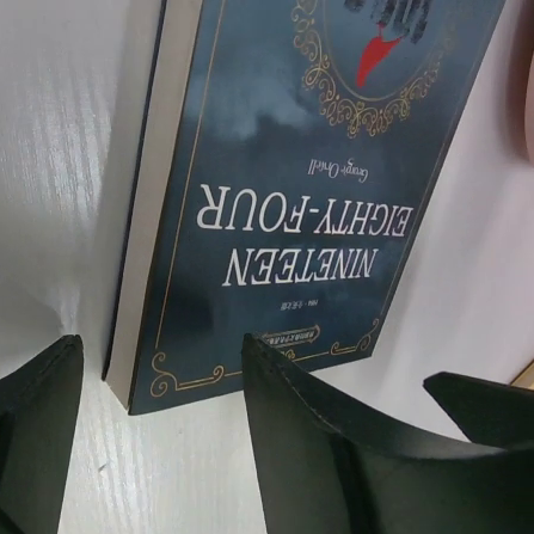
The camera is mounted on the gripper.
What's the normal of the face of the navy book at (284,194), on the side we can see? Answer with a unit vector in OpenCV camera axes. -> [0.70, 0.35, -0.63]
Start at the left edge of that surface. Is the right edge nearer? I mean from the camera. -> No.
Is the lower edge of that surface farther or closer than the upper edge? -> Farther.
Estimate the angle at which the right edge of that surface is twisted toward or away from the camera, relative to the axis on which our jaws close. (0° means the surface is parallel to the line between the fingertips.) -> Away by 34 degrees.
